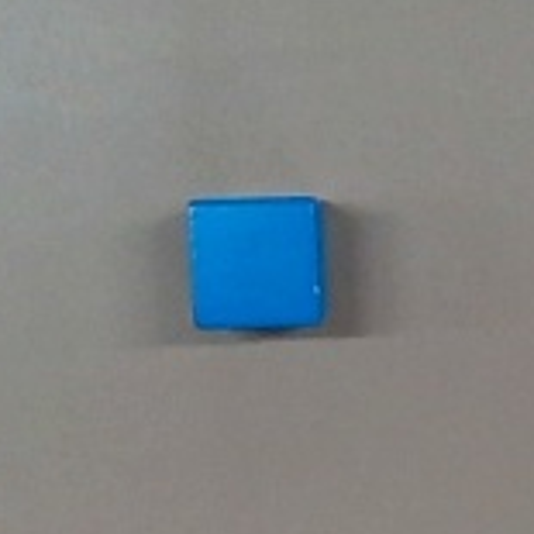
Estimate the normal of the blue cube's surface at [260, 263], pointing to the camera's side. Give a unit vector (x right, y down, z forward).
[-0.07, 0.06, -1.00]
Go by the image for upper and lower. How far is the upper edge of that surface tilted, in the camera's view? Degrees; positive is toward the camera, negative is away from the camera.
3
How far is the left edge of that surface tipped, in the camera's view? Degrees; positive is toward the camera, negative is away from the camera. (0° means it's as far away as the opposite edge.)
-4
